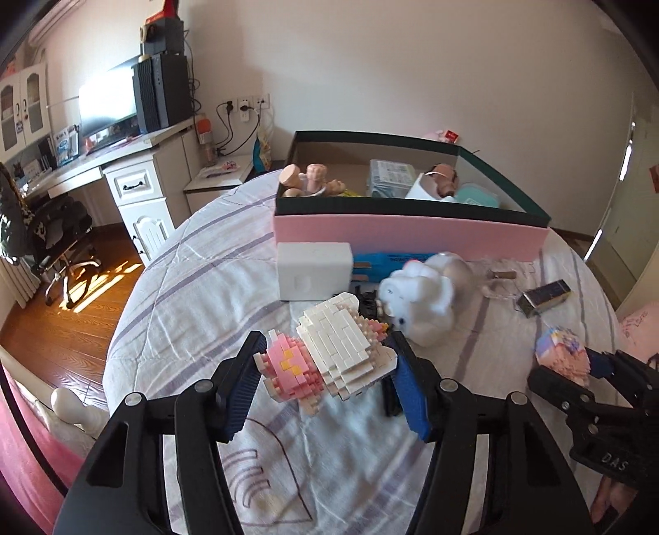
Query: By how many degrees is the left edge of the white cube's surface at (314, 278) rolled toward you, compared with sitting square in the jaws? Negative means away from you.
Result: 2
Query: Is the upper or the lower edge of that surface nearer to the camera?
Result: Upper.
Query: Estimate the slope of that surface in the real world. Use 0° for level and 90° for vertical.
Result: 84°.
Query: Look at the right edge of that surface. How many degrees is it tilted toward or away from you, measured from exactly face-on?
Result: Away by 1°.
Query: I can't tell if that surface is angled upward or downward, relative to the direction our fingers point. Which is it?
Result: Down.
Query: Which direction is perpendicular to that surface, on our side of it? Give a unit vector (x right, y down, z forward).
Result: (0.06, 0.59, -0.80)
